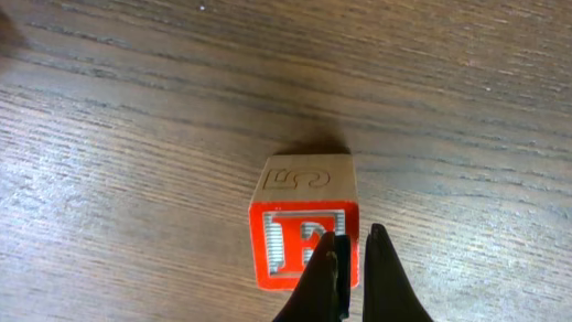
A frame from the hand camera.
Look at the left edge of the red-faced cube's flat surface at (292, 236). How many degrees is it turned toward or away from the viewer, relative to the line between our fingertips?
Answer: away from the viewer by 2 degrees
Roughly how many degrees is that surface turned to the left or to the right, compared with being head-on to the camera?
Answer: to the left by 11 degrees
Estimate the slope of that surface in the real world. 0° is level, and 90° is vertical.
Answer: 6 degrees
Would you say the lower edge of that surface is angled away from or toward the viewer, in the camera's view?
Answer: away from the viewer
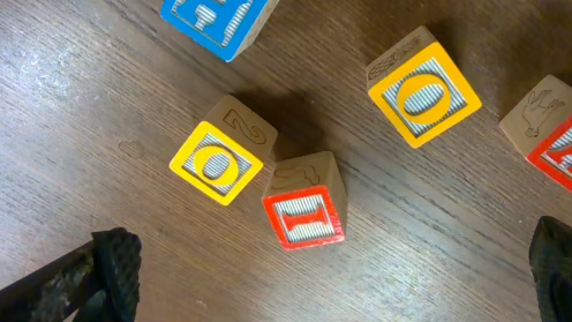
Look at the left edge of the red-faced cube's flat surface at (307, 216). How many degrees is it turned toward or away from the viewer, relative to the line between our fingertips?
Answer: away from the viewer by 5 degrees
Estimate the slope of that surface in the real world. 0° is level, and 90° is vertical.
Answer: 1 degree
